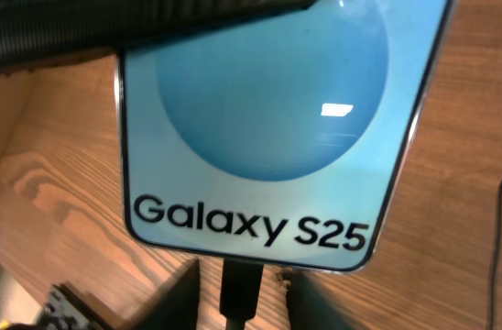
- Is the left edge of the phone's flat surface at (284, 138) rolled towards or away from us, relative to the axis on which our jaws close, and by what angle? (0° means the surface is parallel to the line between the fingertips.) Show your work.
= Normal (right, down, forward): (-0.08, 0.33, -0.94)
Line between the fingertips: (1.00, 0.01, 0.01)
Result: Away by 5°
